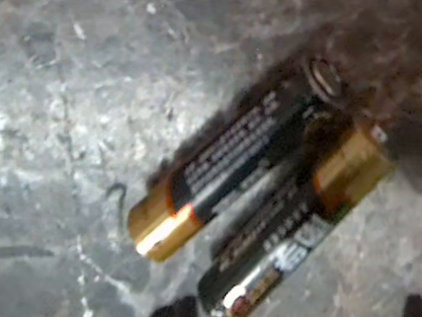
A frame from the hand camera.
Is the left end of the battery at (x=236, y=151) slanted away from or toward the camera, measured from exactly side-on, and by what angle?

19° away from the camera

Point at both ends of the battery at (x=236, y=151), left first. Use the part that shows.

(x=133, y=244) and (x=332, y=65)

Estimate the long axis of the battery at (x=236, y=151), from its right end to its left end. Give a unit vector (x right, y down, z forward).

(-0.73, 0.59, 0.35)

